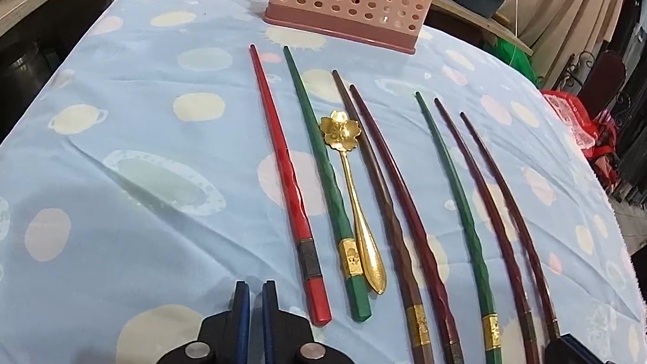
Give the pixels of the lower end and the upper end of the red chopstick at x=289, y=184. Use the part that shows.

x=322, y=325 and x=251, y=45

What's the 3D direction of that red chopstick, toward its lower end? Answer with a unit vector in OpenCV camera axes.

(0.26, 0.77, -0.59)

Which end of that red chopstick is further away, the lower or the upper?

Upper

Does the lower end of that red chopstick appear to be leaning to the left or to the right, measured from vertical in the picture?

Right

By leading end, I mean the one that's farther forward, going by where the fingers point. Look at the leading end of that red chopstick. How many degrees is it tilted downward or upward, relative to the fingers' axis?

40 deg up

